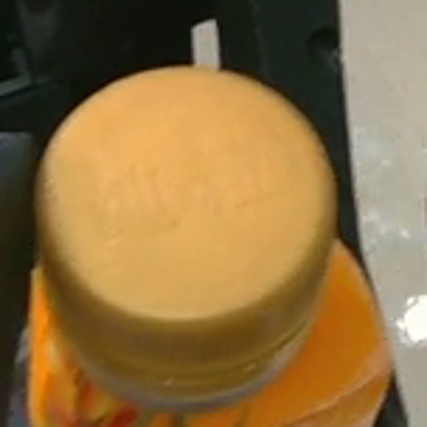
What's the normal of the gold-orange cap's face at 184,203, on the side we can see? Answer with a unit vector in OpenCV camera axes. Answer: (0.00, -0.45, -0.89)
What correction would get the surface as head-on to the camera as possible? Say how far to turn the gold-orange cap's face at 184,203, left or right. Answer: Turn it 1 degree right
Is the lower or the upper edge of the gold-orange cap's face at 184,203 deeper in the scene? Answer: Upper
